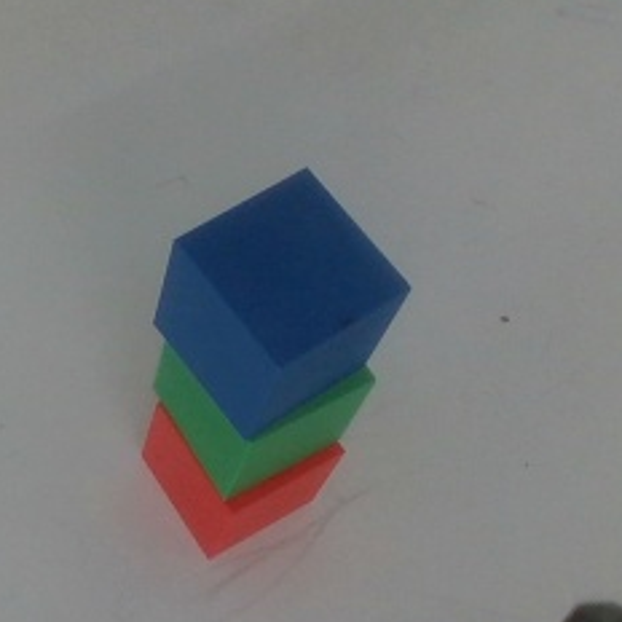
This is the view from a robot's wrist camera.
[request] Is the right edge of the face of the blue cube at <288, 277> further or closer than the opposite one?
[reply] Further.
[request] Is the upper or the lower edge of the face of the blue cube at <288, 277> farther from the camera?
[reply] Upper.
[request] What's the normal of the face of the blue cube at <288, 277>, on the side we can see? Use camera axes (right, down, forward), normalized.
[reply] [0.18, -0.45, -0.88]
